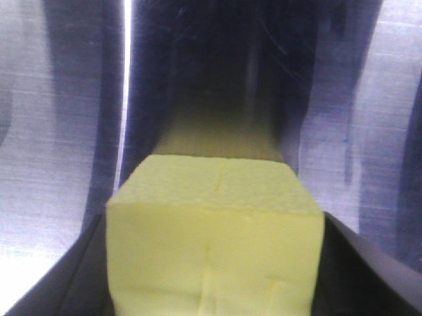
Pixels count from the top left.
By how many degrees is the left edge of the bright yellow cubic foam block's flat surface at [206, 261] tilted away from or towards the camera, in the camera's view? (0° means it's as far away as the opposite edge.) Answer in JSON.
{"direction": "away", "degrees": 2}
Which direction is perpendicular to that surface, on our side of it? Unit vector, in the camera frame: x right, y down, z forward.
(-0.01, 0.06, -1.00)
